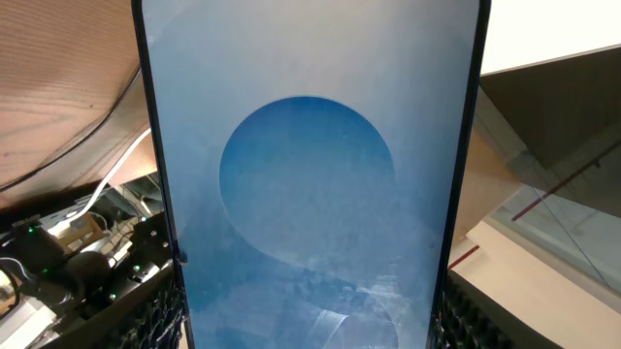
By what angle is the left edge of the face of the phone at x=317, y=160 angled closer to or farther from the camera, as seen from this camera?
1 degree farther
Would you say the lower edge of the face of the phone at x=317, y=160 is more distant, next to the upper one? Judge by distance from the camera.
yes
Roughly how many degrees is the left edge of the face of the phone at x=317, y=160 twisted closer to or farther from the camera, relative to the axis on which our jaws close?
2 degrees farther
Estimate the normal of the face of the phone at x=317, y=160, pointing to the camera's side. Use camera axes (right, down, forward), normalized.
[-0.04, 0.32, -0.95]
